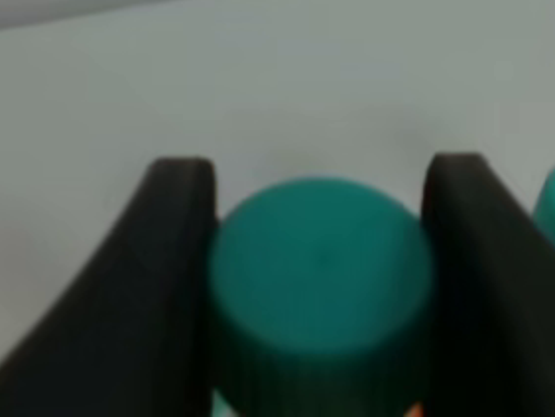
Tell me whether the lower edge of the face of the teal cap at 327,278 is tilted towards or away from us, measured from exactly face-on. Towards.
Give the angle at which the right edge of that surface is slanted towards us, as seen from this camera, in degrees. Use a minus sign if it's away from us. -4
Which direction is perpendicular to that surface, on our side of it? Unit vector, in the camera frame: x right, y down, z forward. (0.02, -0.72, -0.69)
